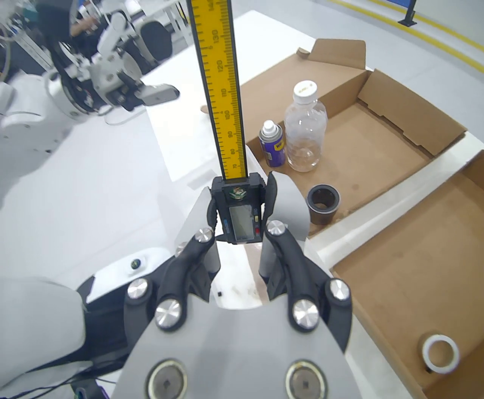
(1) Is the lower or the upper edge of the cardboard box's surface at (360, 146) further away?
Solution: Upper.
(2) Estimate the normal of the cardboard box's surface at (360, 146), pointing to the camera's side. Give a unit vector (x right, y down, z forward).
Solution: [-0.28, -0.35, -0.90]
